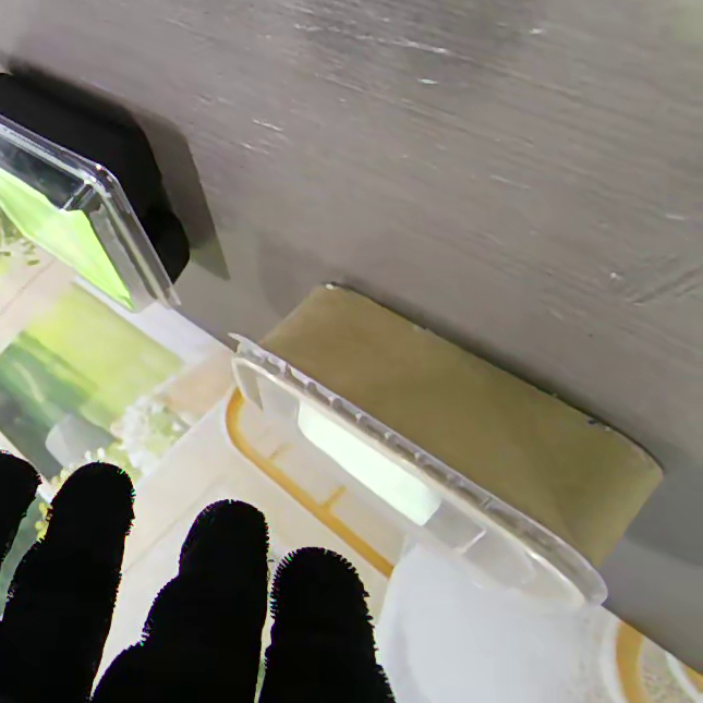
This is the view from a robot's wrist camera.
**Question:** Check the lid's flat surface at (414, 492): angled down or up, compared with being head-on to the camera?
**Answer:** down

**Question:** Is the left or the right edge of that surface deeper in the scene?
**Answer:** the left edge

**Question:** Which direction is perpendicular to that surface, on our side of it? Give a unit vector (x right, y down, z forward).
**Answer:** [-0.61, 0.70, -0.38]

